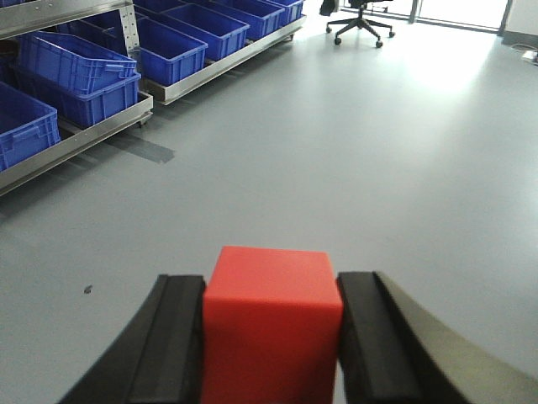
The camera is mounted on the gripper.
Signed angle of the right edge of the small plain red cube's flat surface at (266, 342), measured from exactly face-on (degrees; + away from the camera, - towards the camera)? -3
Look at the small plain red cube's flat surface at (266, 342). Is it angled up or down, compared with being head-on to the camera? down
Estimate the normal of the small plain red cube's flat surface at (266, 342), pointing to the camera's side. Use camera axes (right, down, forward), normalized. x=-0.04, y=0.34, z=-0.94
